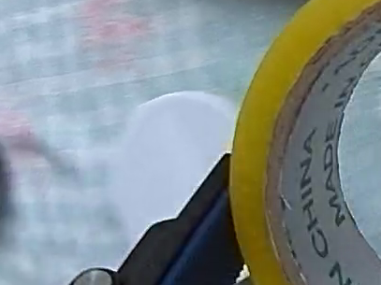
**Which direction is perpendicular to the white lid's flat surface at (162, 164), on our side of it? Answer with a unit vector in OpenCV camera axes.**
x=-0.51, y=0.06, z=-0.86

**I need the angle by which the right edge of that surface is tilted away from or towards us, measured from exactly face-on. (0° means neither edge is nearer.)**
towards by 34 degrees

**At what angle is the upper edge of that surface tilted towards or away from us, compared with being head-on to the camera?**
towards by 6 degrees

